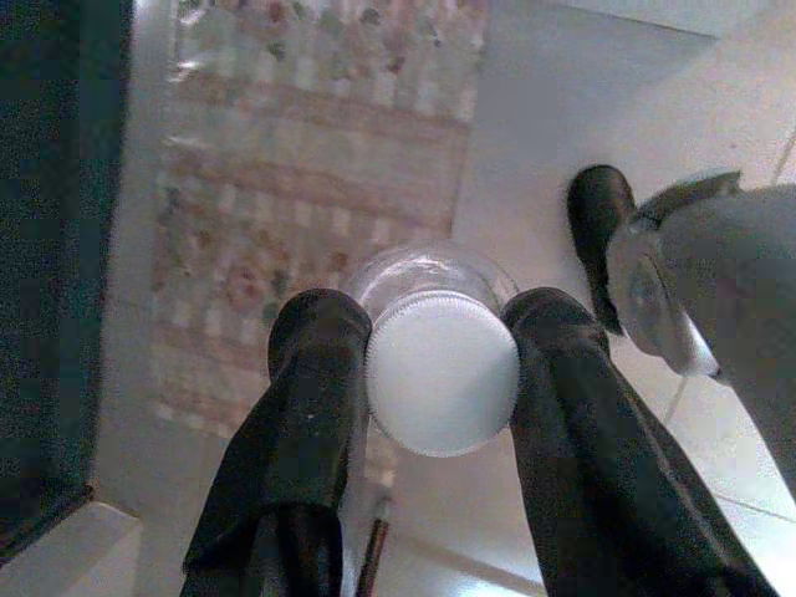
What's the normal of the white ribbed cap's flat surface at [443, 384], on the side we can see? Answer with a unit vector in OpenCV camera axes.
[-0.03, 0.20, -0.98]

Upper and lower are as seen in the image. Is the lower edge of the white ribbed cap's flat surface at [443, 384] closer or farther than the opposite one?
farther

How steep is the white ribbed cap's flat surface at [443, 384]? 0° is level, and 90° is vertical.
10 degrees

